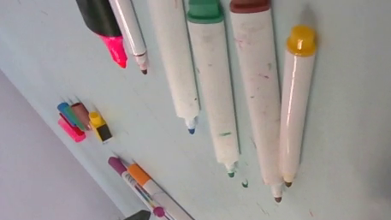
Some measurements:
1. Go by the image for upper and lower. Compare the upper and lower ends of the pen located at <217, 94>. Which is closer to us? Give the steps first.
Ends: upper <201, 0>; lower <232, 176>
Axis, lower to upper (right, down, forward): x=-0.14, y=-0.72, z=-0.68
Result: Upper
